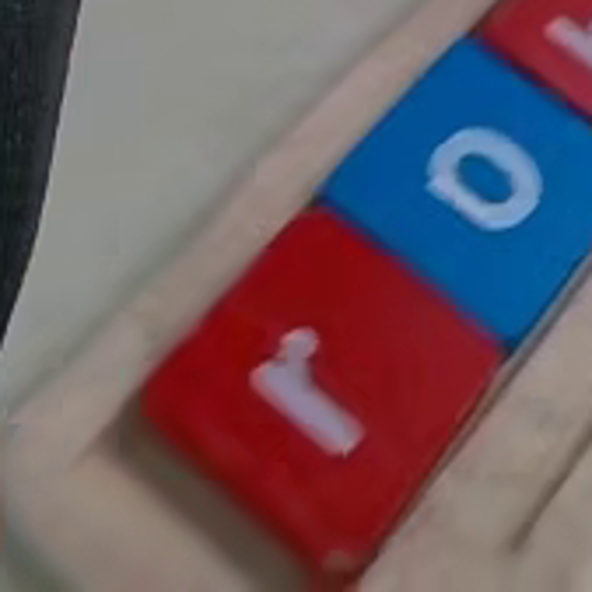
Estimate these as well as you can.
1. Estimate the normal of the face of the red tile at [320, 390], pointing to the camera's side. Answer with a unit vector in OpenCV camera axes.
[0.05, -0.33, -0.94]
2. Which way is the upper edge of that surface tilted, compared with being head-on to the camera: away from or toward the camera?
away
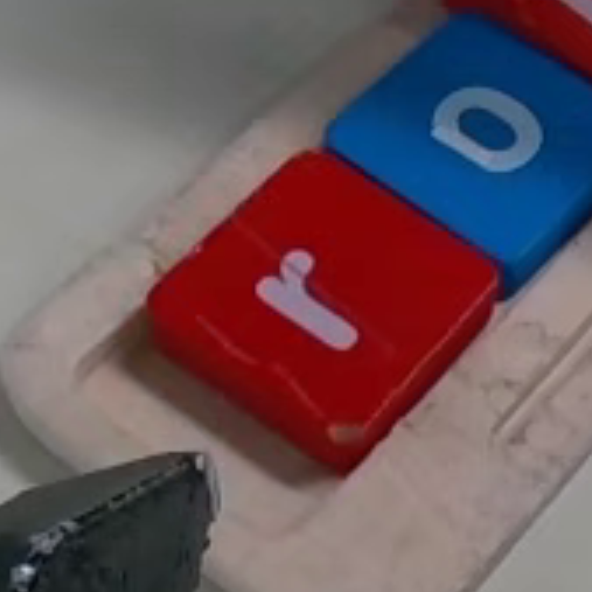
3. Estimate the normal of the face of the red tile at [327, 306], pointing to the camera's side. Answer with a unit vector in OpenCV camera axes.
[0.00, -0.53, -0.85]
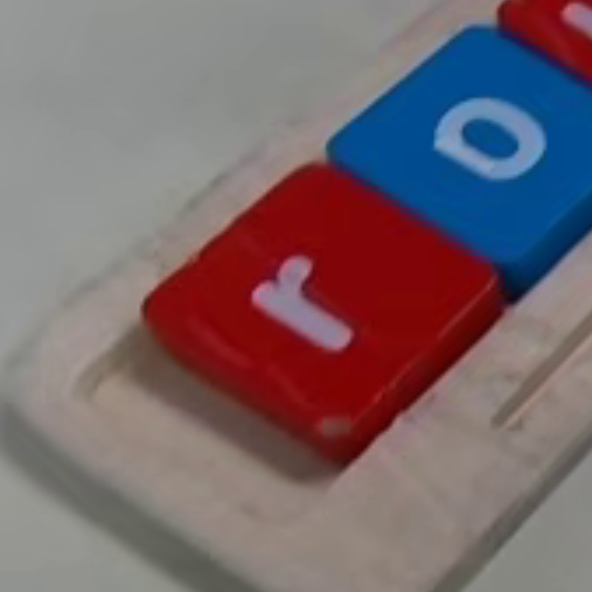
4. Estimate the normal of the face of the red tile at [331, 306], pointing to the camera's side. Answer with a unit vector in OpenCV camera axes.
[-0.18, -0.55, -0.82]
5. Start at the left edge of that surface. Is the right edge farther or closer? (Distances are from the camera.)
closer
